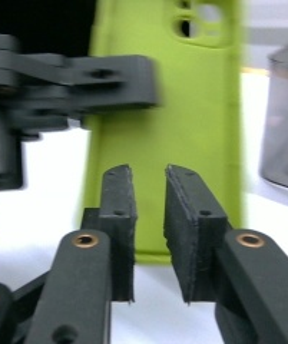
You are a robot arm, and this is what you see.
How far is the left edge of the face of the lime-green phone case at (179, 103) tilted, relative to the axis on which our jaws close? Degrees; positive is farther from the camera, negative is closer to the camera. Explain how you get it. Normal (right, down, forward): [0.13, -0.27, -0.95]
Line between the fingertips: [1.00, 0.01, 0.08]
Result: -3
